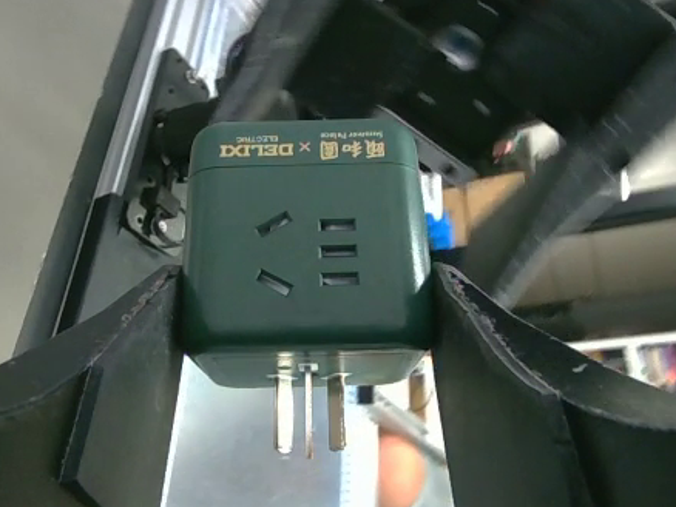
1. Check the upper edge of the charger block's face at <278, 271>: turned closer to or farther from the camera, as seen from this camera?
farther from the camera
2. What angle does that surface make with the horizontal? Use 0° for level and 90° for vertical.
65°
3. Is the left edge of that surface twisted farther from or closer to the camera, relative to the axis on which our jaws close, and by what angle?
0°
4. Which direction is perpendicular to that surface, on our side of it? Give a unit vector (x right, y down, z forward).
(0.03, -0.35, -0.94)
